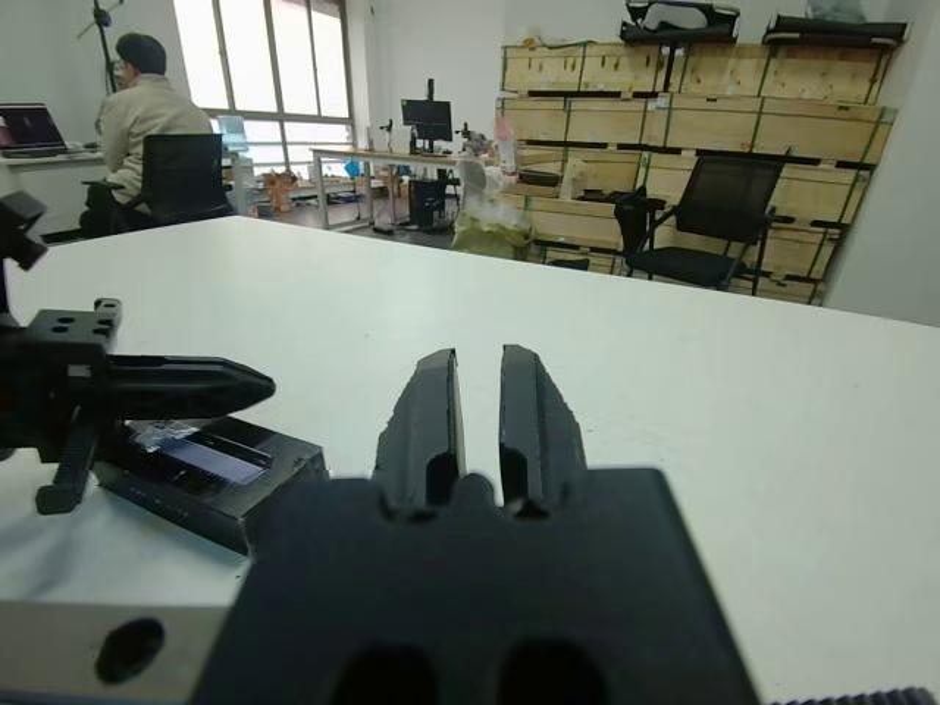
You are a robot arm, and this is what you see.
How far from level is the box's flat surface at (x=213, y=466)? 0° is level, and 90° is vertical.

4°.

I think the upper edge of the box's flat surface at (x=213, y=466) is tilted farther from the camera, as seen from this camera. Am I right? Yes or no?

Yes.

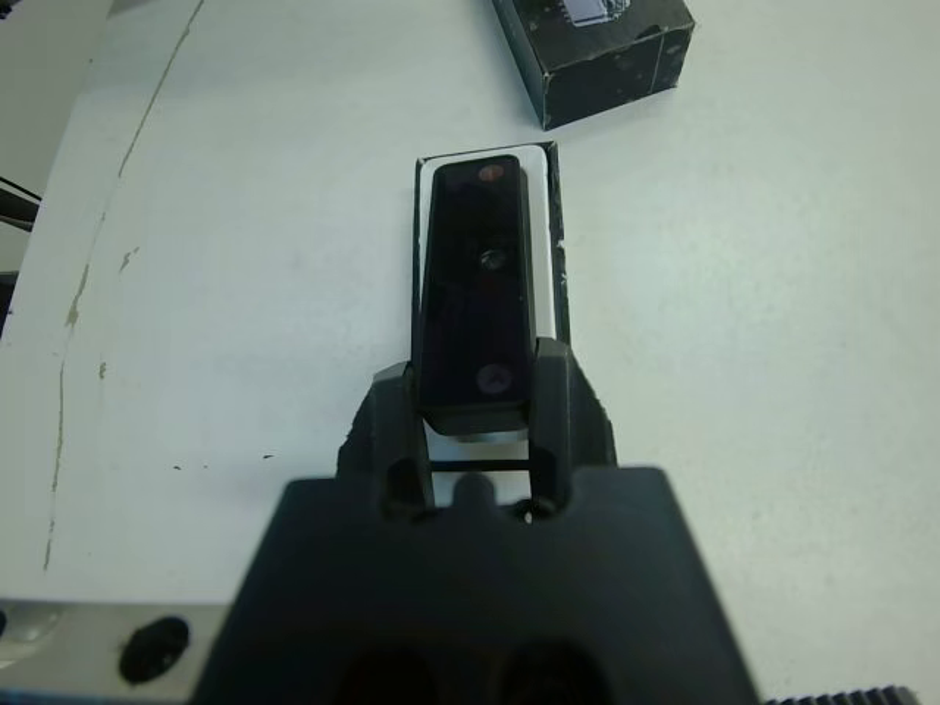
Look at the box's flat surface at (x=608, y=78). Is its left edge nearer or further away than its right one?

Nearer.

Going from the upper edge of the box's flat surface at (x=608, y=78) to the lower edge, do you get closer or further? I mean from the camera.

Further.

